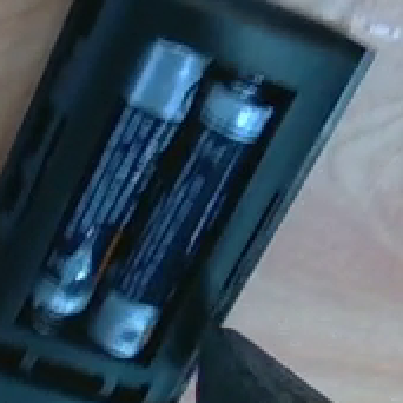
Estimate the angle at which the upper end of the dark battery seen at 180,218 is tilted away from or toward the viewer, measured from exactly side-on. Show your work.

Ends: upper 255,81; lower 107,352
Axis, lower to upper (right, down, forward): [0.46, -0.84, -0.31]
Result: 20° toward

